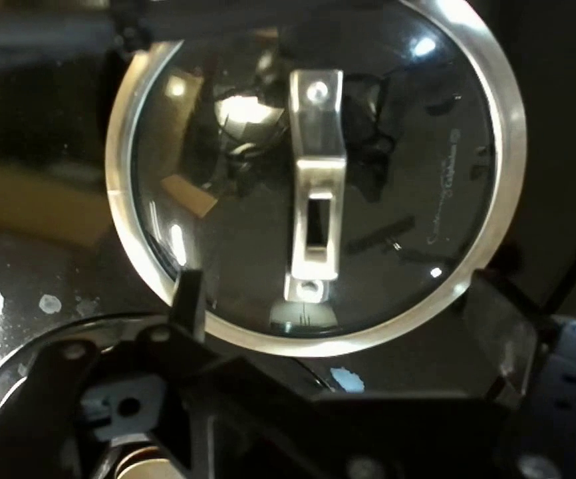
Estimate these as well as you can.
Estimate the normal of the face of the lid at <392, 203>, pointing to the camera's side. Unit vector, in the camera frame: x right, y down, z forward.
x=0.03, y=0.43, z=-0.90
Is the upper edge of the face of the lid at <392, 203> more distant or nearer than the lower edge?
nearer
